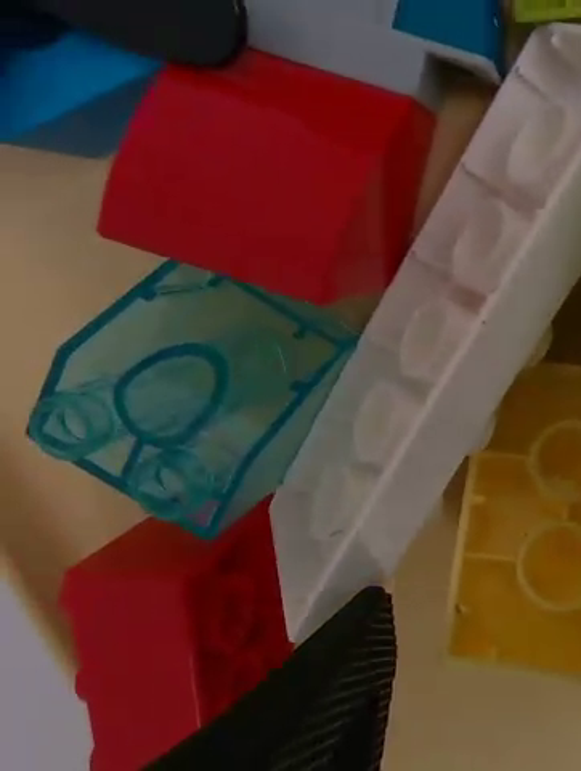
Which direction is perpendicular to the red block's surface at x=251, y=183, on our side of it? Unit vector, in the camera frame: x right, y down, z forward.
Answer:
[-0.44, 0.11, -0.89]
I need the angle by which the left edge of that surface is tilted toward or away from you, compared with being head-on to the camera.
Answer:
29° away
